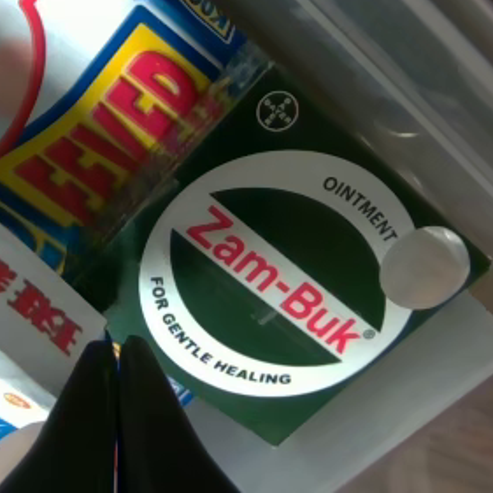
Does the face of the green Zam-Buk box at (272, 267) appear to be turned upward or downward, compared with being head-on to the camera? downward
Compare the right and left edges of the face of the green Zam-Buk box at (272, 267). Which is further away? the right edge
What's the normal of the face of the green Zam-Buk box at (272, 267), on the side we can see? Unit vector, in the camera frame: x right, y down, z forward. (0.16, 0.42, -0.89)
